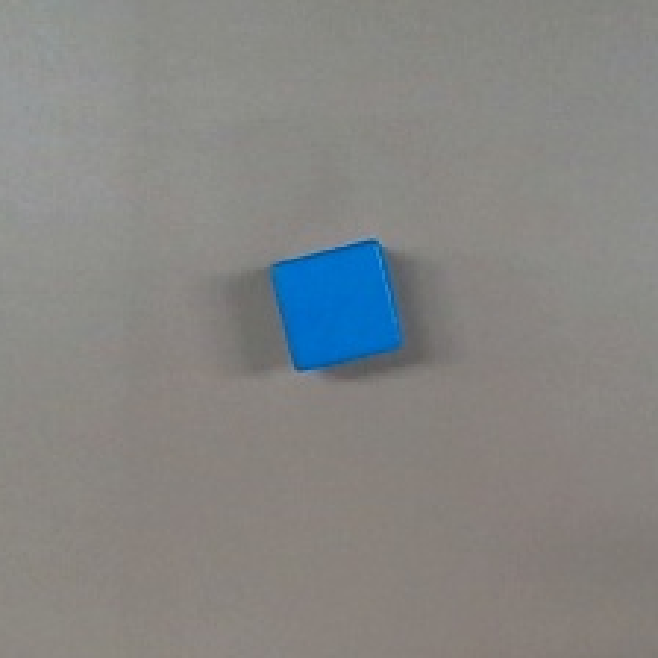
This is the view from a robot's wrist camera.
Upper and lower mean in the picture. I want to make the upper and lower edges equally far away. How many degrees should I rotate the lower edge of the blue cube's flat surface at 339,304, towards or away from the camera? turn it away from the camera by 1 degree
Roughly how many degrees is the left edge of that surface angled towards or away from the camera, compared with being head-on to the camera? towards by 2 degrees
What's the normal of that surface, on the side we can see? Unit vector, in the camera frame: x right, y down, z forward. x=0.02, y=0.01, z=-1.00
